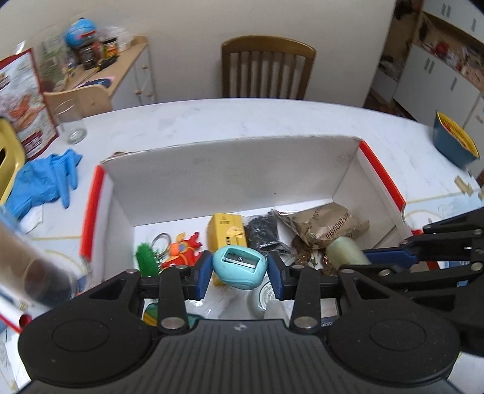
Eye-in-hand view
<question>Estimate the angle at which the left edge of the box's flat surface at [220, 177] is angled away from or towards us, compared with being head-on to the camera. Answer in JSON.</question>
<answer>{"direction": "towards", "degrees": 12}</answer>
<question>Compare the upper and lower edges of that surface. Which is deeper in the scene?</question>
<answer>the lower edge</answer>
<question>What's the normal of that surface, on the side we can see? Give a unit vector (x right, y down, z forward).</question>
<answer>x=0.22, y=0.73, z=-0.64</answer>
